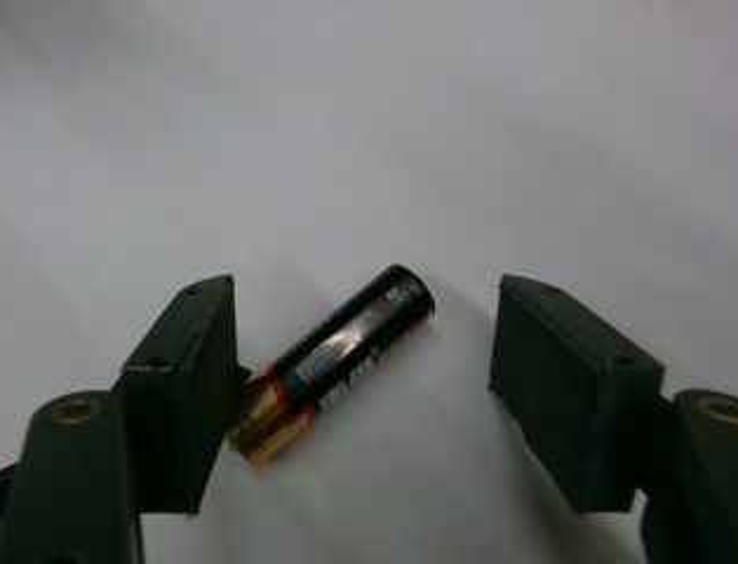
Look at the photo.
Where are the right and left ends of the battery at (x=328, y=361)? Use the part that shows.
(x=420, y=279) and (x=232, y=446)

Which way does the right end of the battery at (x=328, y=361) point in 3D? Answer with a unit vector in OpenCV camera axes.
x=0.73, y=-0.64, z=0.23

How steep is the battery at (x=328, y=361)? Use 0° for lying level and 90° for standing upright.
3 deg

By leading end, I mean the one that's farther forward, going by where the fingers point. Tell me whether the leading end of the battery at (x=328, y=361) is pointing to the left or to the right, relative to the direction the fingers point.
right

